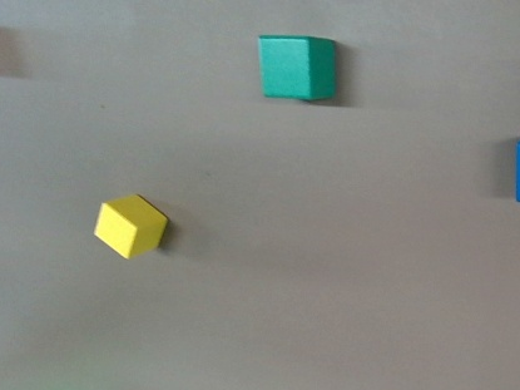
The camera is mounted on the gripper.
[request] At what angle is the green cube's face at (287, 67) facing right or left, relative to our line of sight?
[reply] Left by 29°.
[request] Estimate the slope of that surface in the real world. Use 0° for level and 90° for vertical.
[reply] 1°.
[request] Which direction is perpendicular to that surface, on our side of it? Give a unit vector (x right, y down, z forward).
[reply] x=-0.53, y=0.22, z=-0.82
